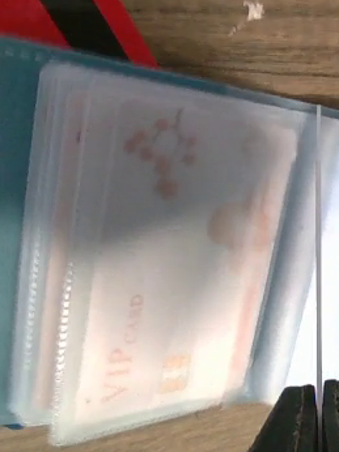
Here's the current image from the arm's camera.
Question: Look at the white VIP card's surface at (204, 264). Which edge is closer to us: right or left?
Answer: Left.

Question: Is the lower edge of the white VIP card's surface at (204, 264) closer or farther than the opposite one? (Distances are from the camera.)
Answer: Farther.

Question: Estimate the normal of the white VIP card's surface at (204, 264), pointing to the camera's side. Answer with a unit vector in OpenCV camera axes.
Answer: (0.31, 0.35, -0.89)

